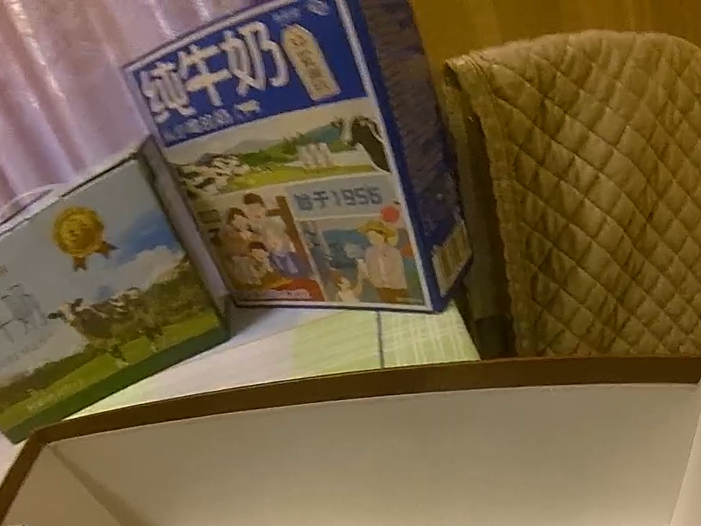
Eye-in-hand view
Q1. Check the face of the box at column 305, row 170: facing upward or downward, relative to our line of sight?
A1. Downward

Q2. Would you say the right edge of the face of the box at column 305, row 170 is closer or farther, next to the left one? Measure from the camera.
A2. Closer

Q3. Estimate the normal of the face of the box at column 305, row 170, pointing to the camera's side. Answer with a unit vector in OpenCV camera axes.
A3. [-0.44, 0.51, -0.74]

